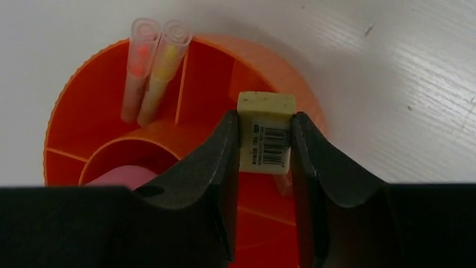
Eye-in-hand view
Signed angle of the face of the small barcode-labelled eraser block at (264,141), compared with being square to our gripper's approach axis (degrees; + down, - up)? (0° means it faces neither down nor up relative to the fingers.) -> -25
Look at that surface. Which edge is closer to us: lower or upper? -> the upper edge
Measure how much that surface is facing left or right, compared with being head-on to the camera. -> 6 deg left
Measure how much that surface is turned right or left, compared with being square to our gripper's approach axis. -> 4 deg left
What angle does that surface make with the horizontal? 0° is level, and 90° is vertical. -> 23 deg
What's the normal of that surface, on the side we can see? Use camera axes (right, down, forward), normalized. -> (-0.14, 0.56, -0.81)
